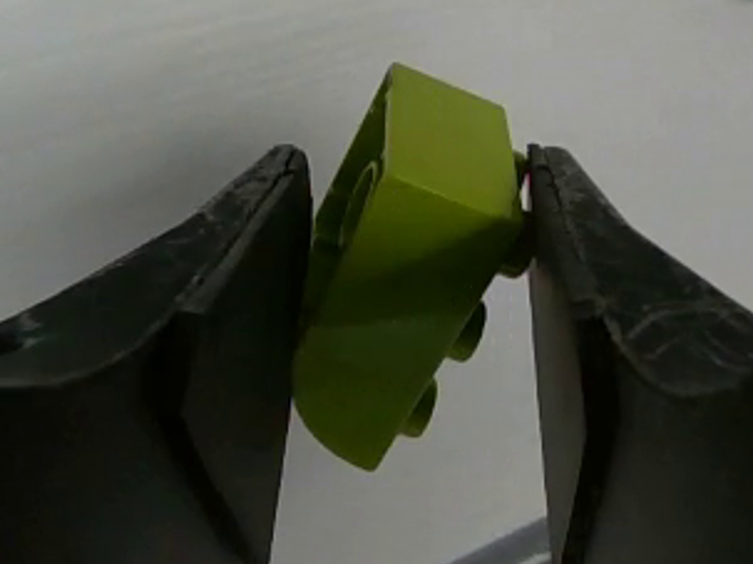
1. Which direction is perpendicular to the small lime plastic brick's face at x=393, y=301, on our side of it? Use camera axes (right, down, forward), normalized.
x=-0.06, y=0.59, z=-0.81
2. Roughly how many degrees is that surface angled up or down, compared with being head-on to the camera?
37° down.
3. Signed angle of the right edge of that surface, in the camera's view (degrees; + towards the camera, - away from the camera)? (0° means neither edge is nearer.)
3
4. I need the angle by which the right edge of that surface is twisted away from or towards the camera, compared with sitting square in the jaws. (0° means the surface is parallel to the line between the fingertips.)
1° away from the camera.
